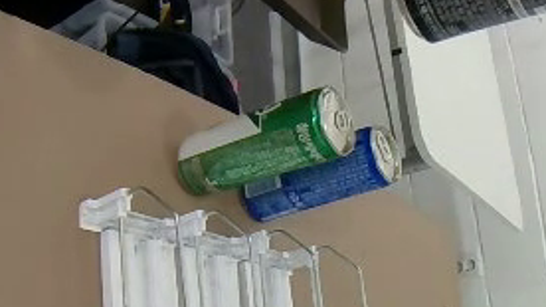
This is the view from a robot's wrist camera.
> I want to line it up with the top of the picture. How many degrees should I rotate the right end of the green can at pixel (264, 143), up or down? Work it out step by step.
Ends: right (351, 118); left (178, 172)
Result: Turn it down by 17°.
